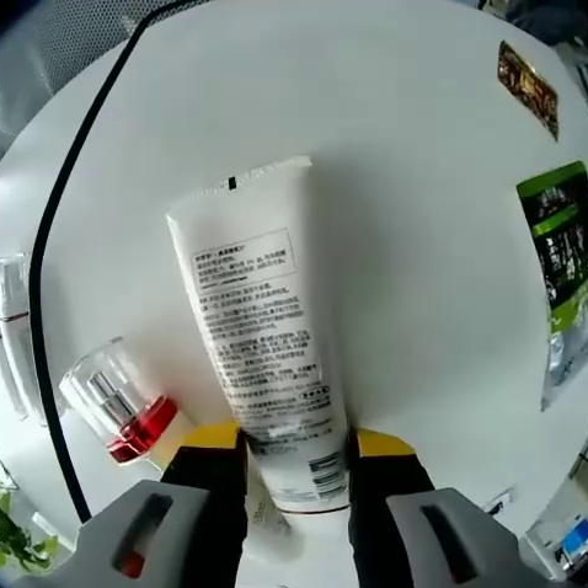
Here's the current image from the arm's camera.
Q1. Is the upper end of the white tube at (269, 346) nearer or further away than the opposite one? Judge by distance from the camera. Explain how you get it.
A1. Ends: upper (228, 172); lower (320, 517)
Axis, lower to upper (right, down, forward): [-0.22, -0.97, -0.10]
Result: Nearer.

